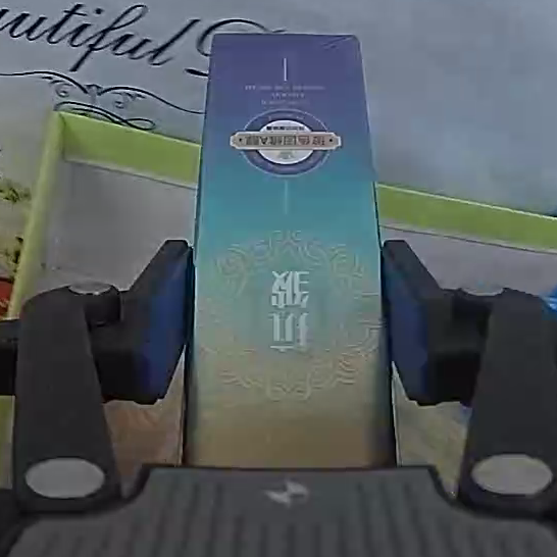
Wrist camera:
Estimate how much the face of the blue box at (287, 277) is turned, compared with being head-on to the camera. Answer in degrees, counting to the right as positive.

1

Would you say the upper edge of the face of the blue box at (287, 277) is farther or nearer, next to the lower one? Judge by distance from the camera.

farther

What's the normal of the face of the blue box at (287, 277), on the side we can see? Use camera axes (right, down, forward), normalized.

(0.00, -0.38, -0.92)

